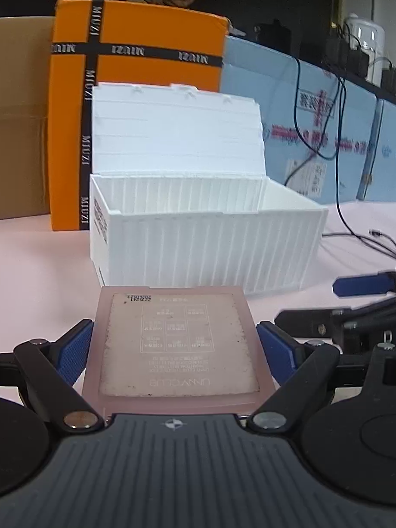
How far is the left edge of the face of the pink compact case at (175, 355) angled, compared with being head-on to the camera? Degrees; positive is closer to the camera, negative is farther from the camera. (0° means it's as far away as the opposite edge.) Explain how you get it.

Normal (right, down, forward): (0.07, -0.80, -0.59)
Result: 2

